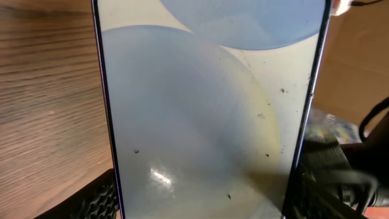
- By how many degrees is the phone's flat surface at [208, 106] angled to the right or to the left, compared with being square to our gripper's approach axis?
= 5° to the right.
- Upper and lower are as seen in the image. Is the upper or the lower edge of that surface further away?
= The lower edge.
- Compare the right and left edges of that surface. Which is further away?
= The right edge.
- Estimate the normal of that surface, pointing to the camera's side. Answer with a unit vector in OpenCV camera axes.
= [0.08, 0.30, -0.95]
